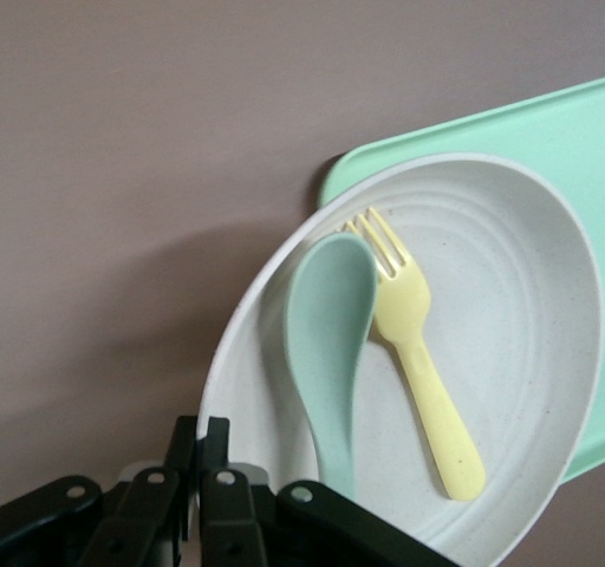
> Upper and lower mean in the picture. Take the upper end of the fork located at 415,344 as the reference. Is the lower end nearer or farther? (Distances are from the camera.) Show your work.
Ends: lower 464,500; upper 373,207
Axis, upper to lower (right, down, forward): x=0.33, y=0.88, z=0.34
Result: Farther.
